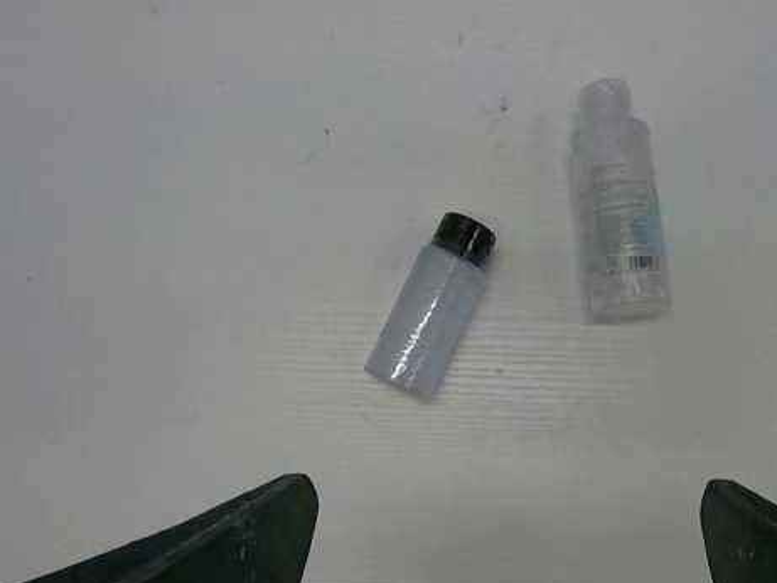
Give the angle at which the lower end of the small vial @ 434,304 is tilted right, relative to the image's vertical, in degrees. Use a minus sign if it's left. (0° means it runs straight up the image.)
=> -25
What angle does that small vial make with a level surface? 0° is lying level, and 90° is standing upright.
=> 0°
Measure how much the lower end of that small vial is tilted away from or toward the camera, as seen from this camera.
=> 10° toward the camera
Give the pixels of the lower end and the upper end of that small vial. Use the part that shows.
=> 396,387 and 474,220
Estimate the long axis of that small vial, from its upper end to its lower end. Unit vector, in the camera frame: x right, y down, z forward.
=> x=-0.44, y=0.89, z=-0.16
